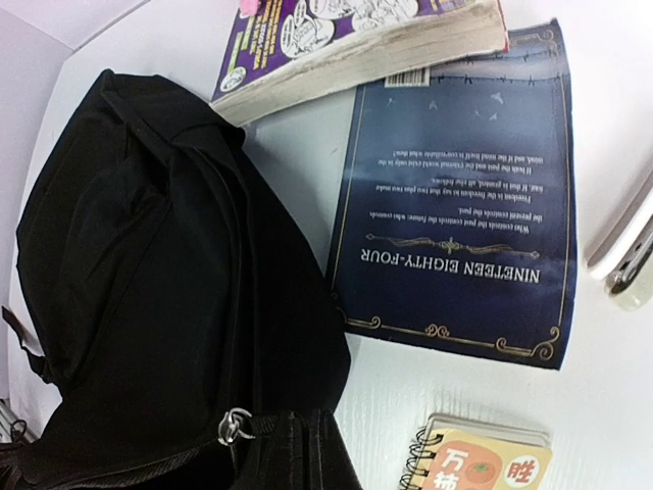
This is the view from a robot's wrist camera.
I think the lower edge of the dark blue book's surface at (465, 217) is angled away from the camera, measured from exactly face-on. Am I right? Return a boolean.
False
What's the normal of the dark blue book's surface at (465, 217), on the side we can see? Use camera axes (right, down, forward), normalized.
x=-0.47, y=-0.15, z=-0.87
